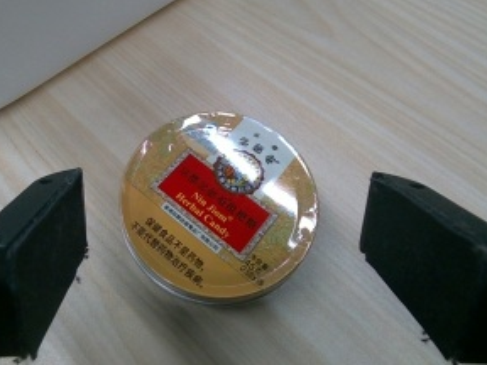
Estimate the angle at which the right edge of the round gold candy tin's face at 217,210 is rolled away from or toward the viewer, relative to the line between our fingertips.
2° away

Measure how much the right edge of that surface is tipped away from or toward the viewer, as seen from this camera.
7° away

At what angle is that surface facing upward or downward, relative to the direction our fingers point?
45° up

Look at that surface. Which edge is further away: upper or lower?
upper

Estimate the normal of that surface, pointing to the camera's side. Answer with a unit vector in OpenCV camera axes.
[0.17, -0.41, -0.89]

